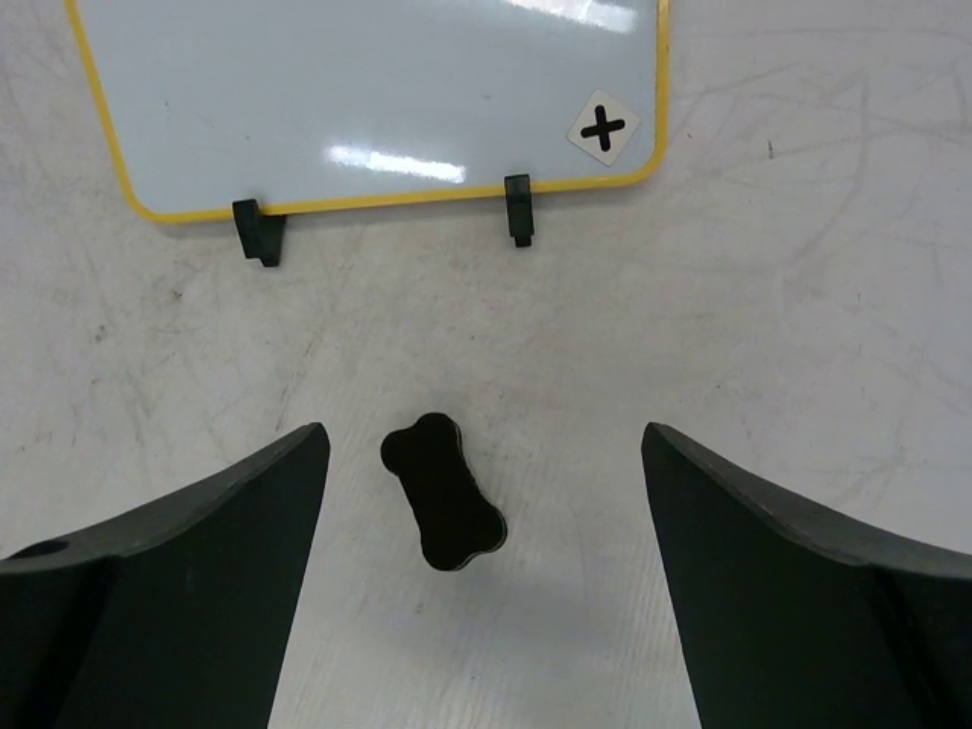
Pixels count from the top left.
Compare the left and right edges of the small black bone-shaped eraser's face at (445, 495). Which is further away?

left

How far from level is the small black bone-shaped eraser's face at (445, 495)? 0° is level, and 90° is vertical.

1 deg

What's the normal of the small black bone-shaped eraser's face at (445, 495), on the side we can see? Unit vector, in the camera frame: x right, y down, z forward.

[-0.09, -0.31, -0.95]

